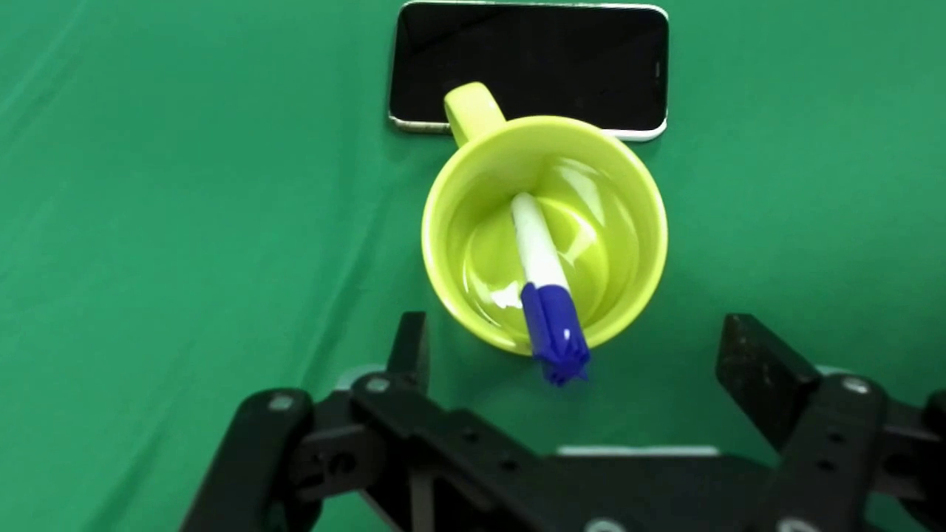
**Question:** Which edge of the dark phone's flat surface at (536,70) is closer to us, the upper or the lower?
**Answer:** Lower.

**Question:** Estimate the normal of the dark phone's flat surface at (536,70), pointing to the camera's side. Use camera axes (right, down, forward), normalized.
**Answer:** (-0.07, -0.16, -0.98)

